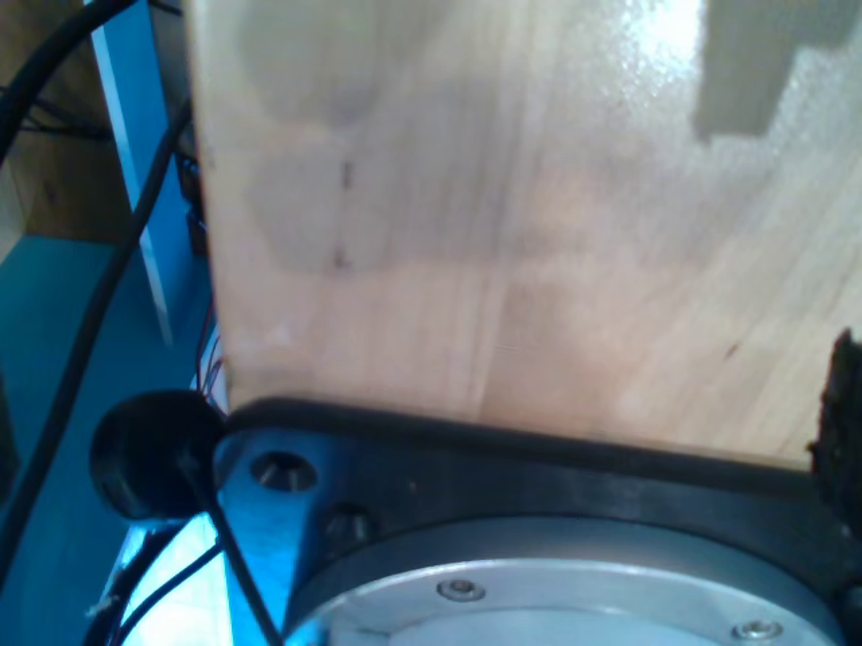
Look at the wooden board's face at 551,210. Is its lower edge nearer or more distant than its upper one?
more distant

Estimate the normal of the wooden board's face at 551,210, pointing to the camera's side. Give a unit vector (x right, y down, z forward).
[-0.08, 0.68, -0.73]

